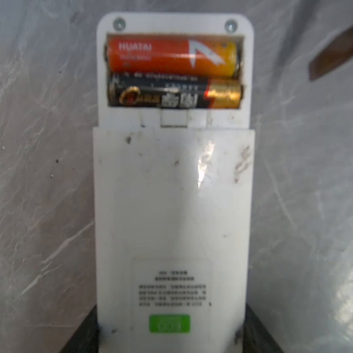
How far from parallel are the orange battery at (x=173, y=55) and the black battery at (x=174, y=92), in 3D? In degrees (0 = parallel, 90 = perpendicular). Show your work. Ends: left (x=105, y=50); right (x=240, y=60)
Axis, right to left (right, down, forward): x=-1.00, y=-0.05, z=-0.05
Other ends: right (x=242, y=94); left (x=107, y=90)
Other axis, left to right: x=1.00, y=0.03, z=0.03
Result: 2 degrees
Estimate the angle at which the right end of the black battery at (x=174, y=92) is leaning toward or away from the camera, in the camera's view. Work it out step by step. Ends: right (x=242, y=94); left (x=107, y=90)
Axis, left to right (right, down, forward): x=1.00, y=0.03, z=0.03
Result: away by 1 degree
